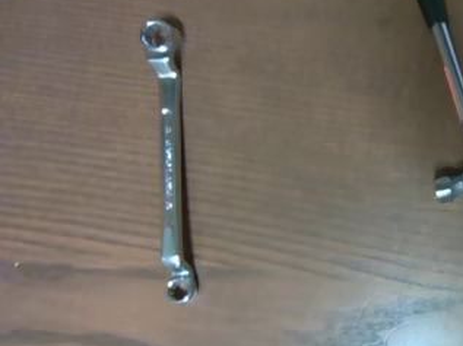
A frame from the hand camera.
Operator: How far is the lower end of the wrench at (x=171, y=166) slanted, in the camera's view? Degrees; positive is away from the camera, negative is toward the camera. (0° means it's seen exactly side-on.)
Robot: -7
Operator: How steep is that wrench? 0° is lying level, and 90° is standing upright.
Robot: 2°
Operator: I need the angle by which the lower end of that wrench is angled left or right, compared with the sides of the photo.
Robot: right by 2°
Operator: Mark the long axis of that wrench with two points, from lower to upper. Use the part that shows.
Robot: (x=177, y=303) and (x=166, y=21)
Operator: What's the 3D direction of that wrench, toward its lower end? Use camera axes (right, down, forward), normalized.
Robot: (0.02, 0.99, -0.11)
